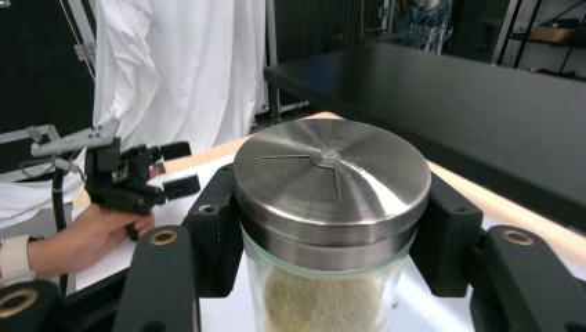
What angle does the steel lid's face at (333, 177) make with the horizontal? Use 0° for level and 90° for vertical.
2 deg

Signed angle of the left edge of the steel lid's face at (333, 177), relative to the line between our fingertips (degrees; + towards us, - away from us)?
0

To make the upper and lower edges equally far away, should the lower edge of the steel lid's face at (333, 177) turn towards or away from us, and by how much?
Turn it away from us by 53 deg

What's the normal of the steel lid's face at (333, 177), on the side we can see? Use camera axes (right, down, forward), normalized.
[0.01, -0.82, -0.57]

